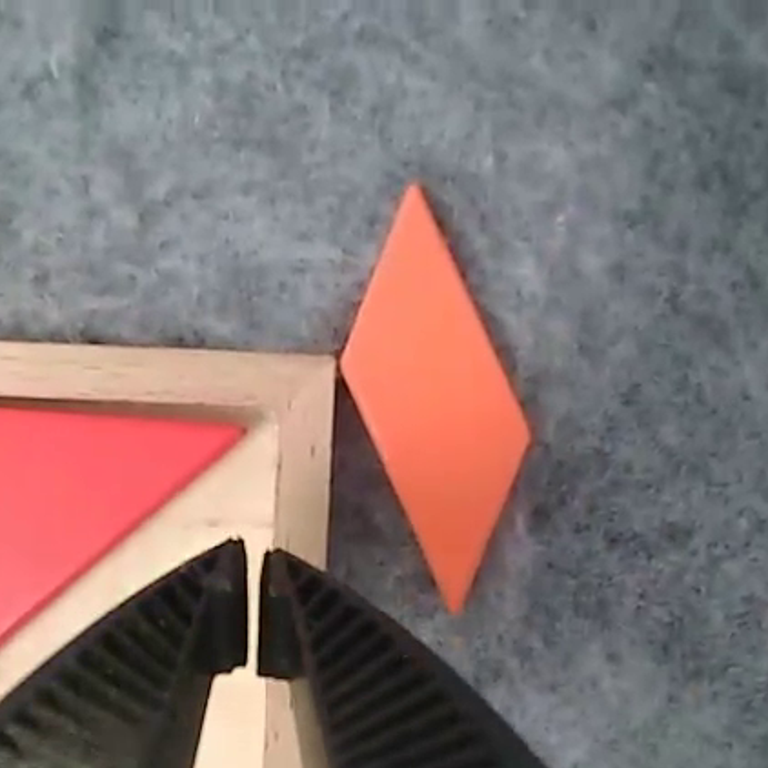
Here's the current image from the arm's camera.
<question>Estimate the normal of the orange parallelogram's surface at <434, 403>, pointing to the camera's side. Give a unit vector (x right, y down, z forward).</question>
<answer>x=0.14, y=-0.05, z=-0.99</answer>
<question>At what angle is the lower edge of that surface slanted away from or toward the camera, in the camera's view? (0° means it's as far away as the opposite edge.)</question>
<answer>1 degree toward.</answer>
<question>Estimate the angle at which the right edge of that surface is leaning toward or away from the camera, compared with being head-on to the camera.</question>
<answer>11 degrees away.</answer>
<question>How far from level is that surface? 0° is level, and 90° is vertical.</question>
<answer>2 degrees.</answer>
